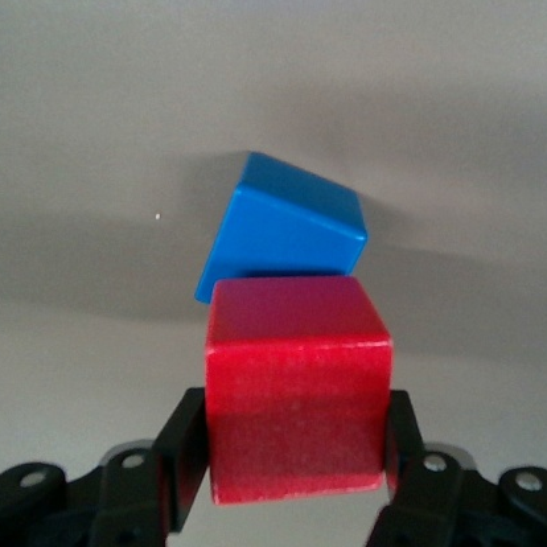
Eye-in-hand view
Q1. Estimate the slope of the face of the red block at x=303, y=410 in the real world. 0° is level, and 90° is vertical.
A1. 10°

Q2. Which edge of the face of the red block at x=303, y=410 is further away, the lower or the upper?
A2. The lower edge

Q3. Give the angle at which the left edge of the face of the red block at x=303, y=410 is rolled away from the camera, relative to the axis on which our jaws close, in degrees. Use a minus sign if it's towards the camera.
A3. -7

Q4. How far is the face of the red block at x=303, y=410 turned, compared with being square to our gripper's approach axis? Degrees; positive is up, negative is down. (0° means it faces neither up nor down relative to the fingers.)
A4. -7

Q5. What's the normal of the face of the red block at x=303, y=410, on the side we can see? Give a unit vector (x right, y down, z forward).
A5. x=0.03, y=0.30, z=-0.95

